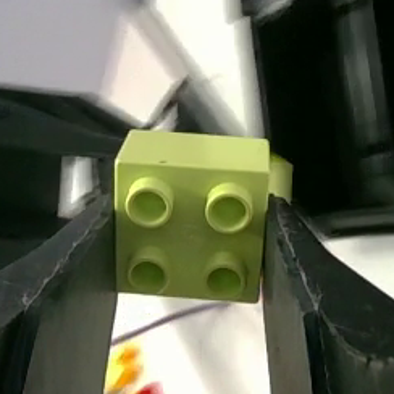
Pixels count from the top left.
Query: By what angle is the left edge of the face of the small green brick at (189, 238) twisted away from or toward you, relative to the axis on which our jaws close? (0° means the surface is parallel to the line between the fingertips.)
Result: 1 degree away.
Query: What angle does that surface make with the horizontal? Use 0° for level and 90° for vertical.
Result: 59 degrees.
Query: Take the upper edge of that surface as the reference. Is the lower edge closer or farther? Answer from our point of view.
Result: Farther.
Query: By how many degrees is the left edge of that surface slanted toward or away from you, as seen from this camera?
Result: 4 degrees away.
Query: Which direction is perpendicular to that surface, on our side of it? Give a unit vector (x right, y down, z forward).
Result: [-0.06, 0.32, -0.95]
